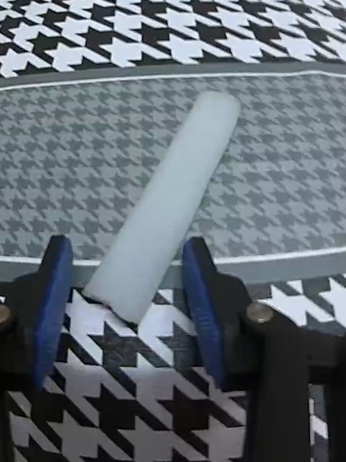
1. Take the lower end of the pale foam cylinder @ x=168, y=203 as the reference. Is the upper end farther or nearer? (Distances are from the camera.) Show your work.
Ends: upper x=224, y=92; lower x=109, y=311
Axis, lower to upper (right, down, forward): (0.42, -0.83, 0.36)
Result: Farther.
